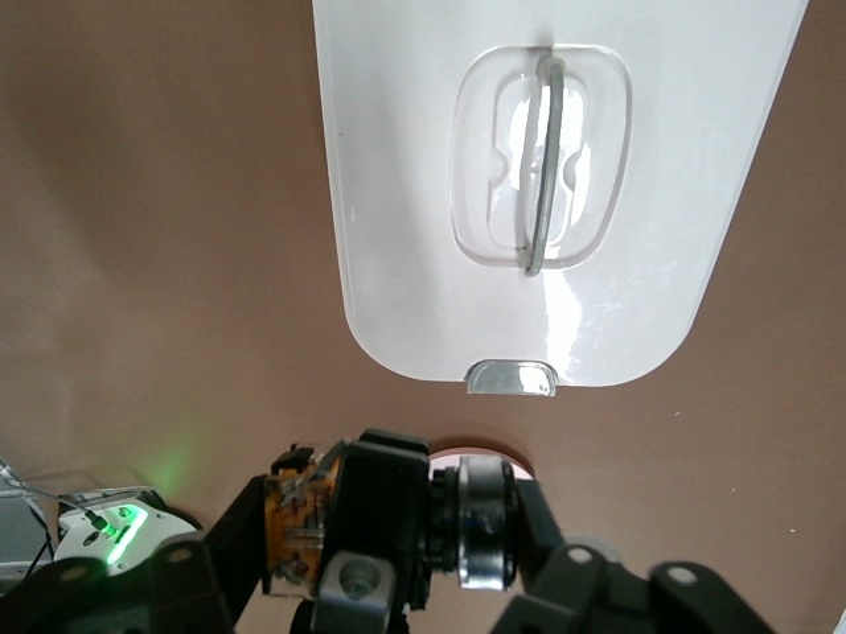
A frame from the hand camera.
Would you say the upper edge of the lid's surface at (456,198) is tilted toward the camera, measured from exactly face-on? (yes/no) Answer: yes
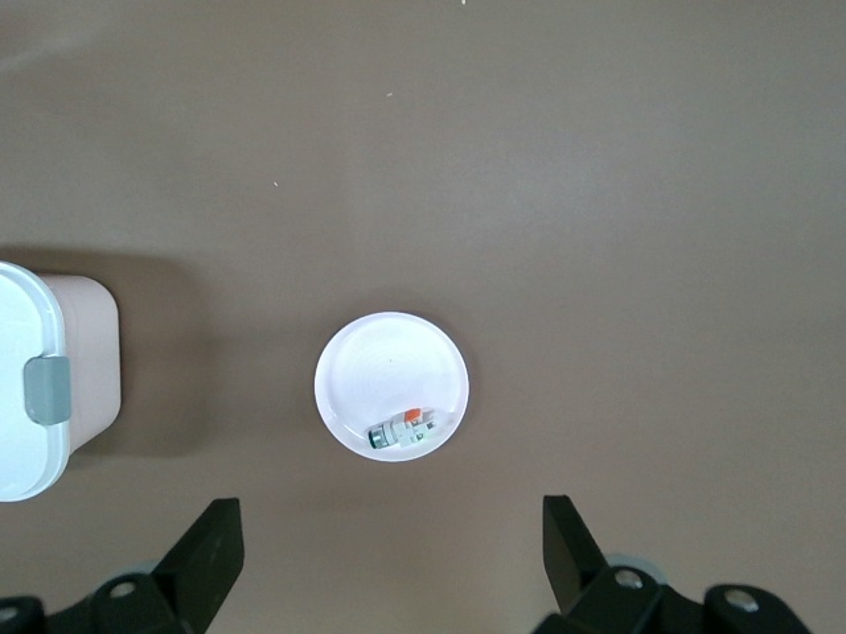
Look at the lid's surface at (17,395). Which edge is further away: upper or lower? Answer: the lower edge
